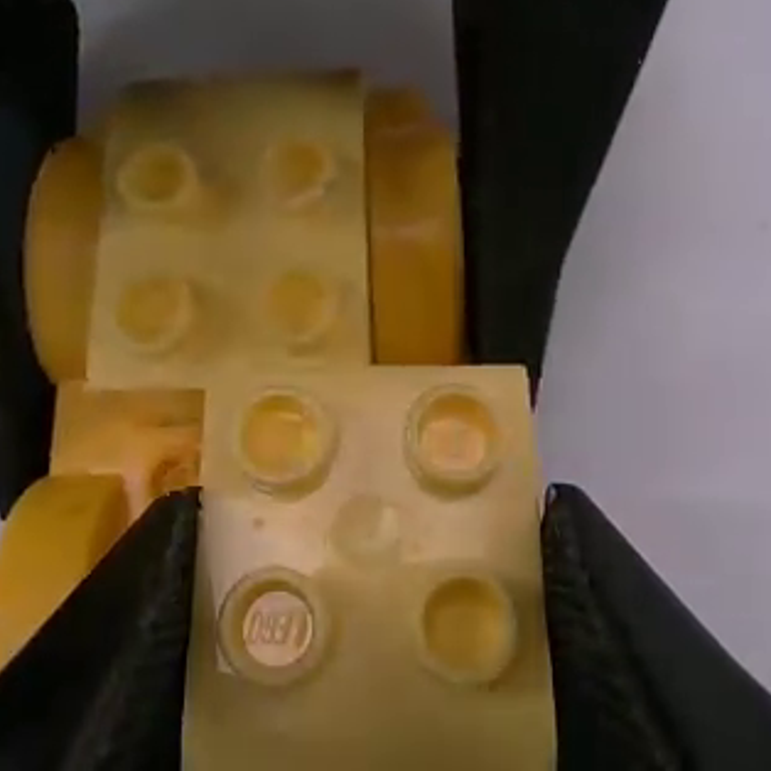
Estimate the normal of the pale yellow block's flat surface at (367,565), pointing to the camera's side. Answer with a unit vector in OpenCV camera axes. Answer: (0.00, -0.30, -0.95)
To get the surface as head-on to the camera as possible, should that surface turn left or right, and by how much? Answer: Turn it 1° right.
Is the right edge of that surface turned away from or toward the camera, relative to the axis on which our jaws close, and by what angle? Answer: 0°.
